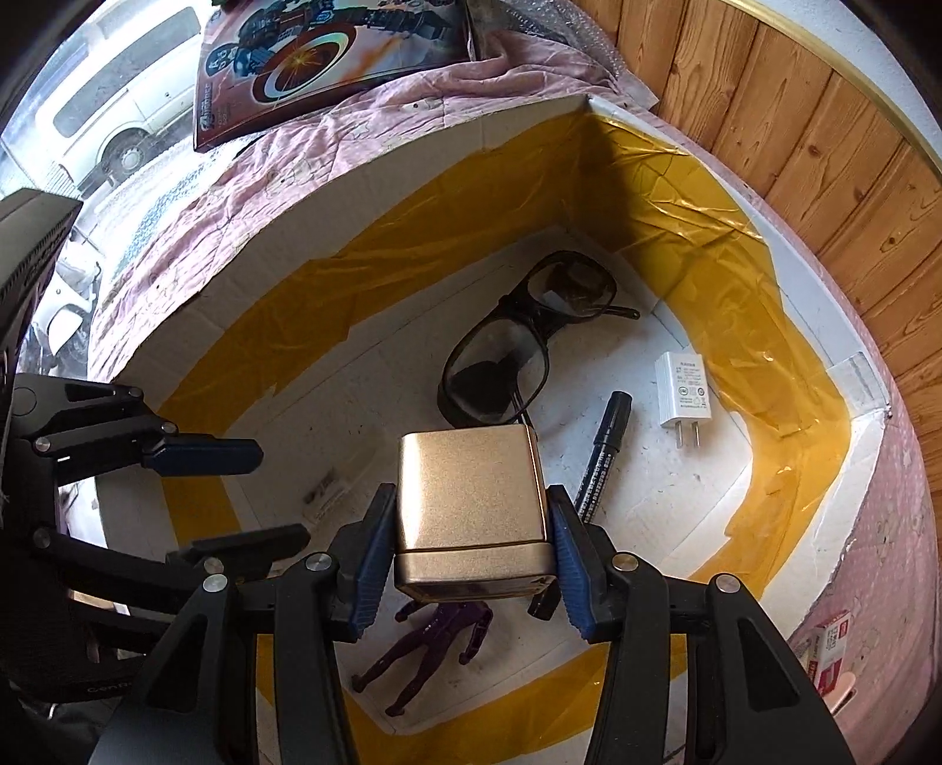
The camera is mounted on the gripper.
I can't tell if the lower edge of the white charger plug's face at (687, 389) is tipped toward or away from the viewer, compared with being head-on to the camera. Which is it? Toward
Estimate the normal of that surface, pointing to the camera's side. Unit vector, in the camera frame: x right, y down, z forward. x=-0.08, y=-0.36, z=-0.93
